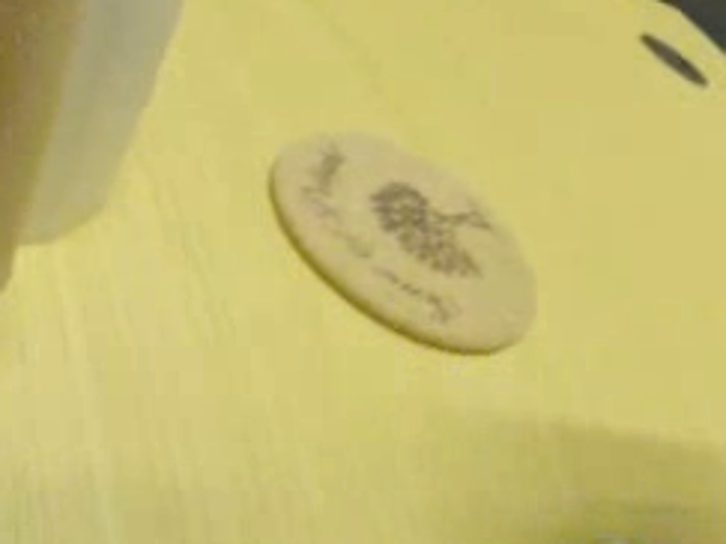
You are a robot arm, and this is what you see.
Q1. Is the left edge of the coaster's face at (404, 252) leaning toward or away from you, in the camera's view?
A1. toward

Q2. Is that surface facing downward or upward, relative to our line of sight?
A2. up

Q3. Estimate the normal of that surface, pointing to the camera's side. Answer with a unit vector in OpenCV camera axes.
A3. [0.46, -0.65, -0.61]

